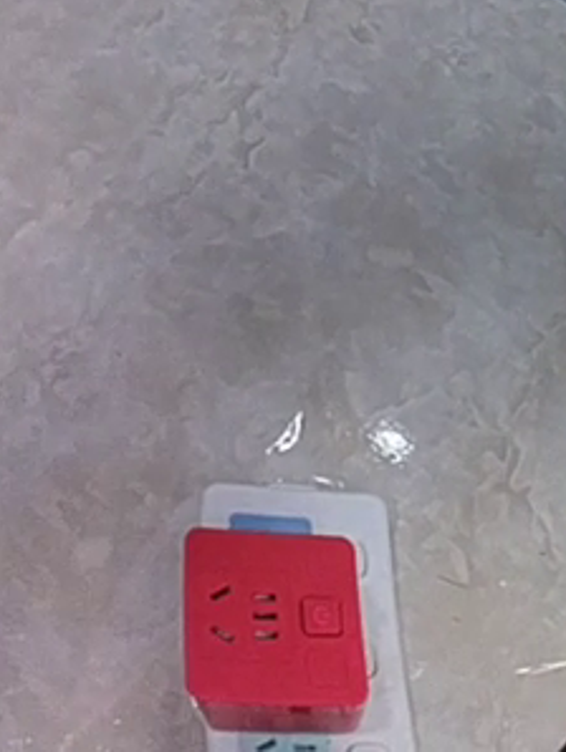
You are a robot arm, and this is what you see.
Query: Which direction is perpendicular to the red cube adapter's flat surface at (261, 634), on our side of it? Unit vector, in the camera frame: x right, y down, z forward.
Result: (0.03, -0.52, -0.85)
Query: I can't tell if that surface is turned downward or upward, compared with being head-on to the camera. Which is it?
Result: Up
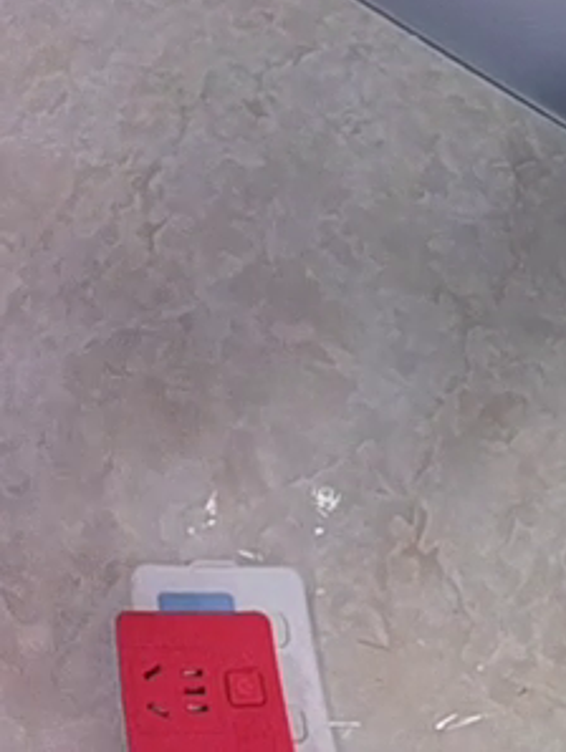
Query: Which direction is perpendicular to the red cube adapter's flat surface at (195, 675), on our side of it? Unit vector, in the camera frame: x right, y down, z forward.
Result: (0.07, -0.57, -0.82)
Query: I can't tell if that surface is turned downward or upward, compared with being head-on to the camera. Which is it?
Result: Up
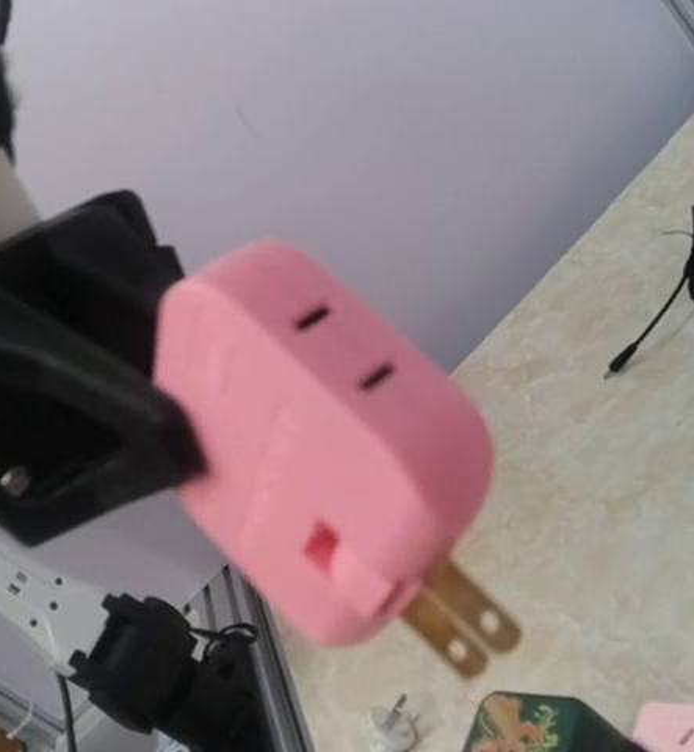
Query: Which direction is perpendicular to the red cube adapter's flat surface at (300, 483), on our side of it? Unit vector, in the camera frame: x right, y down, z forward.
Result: (-0.68, 0.43, -0.59)
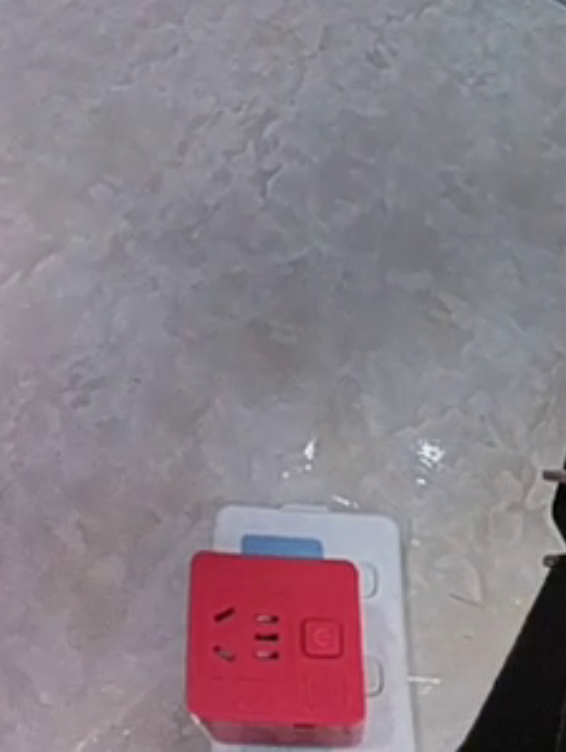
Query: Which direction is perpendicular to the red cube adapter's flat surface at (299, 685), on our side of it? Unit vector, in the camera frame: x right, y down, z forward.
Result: (-0.03, -0.53, -0.85)
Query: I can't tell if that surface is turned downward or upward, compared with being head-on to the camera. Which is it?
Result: Up
